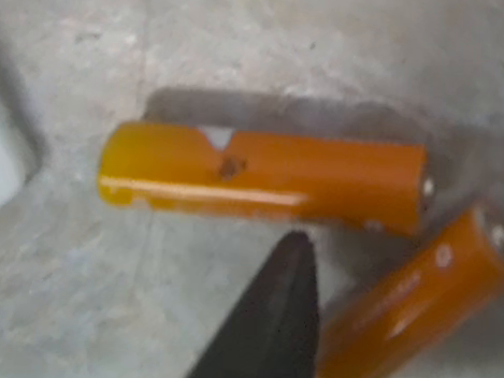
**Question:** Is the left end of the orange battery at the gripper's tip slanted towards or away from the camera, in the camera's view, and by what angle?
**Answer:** 21 deg away

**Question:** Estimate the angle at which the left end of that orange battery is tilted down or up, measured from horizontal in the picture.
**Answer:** 7 deg up

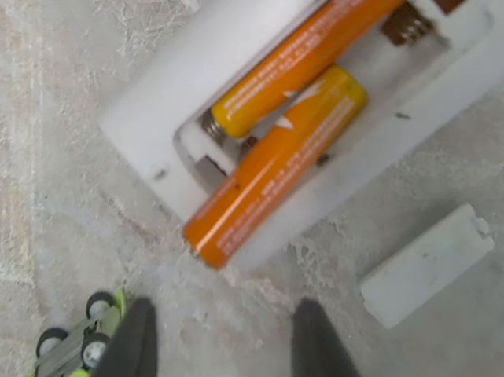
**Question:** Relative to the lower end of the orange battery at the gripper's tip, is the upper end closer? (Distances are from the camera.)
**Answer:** yes

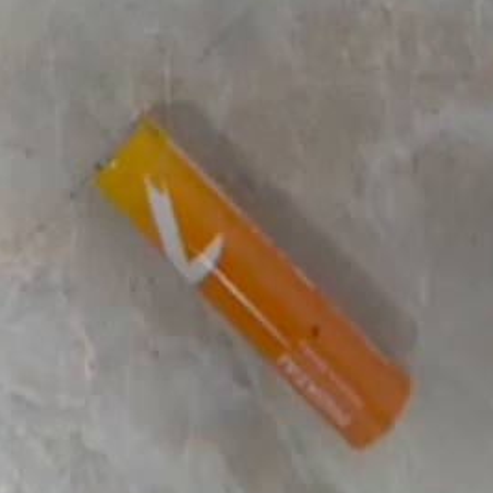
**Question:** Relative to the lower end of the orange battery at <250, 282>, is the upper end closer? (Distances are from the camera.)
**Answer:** yes

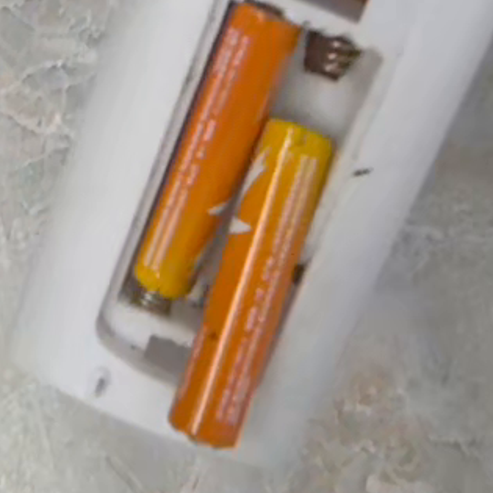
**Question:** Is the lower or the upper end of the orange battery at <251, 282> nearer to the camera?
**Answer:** upper

